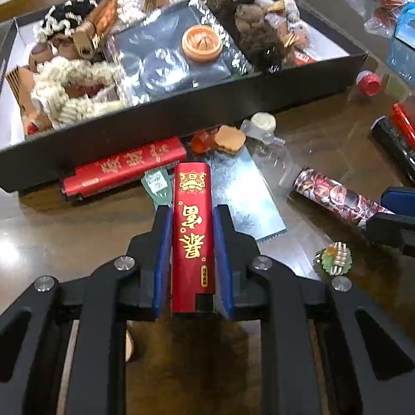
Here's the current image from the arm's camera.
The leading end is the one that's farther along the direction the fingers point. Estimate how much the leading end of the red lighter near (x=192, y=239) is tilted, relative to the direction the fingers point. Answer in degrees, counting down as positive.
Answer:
-38
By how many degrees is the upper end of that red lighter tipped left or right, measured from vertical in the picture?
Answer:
right by 1°
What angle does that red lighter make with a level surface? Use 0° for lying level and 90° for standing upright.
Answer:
1°
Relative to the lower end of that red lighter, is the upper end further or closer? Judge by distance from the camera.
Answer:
further
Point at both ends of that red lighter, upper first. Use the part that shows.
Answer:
(x=193, y=162) and (x=191, y=315)
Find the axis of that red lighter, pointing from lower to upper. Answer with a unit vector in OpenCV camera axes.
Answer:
x=-0.02, y=-0.92, z=0.39
